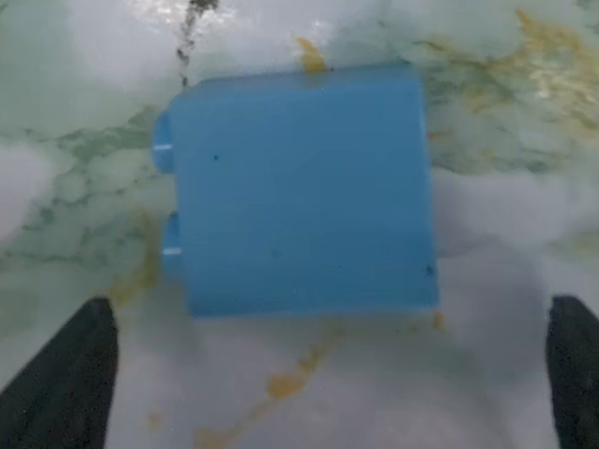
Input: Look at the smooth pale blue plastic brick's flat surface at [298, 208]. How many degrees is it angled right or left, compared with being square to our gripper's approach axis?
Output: left by 6 degrees
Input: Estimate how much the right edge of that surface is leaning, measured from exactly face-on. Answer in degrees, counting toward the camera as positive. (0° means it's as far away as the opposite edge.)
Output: 8
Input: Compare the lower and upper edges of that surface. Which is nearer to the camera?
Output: upper
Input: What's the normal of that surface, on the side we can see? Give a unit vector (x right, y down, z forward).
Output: (-0.12, 0.41, -0.91)
